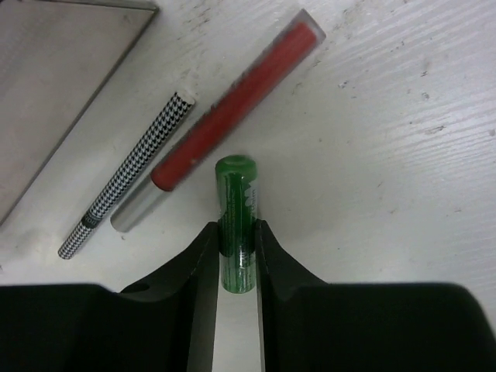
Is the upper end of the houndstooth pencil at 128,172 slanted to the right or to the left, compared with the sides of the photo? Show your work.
Ends: upper 188,95; lower 62,257
Result: To the right
